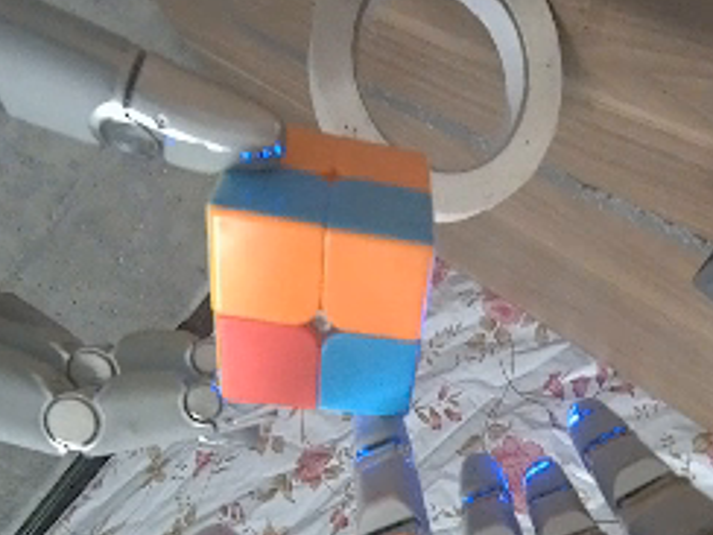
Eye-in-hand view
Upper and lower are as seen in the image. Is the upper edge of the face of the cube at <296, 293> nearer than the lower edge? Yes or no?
Yes.

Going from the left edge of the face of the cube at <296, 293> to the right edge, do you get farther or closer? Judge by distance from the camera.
Closer.

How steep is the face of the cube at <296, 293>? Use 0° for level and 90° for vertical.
60 deg.

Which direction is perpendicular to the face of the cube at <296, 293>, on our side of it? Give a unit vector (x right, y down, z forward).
[-0.09, 0.40, -0.91]

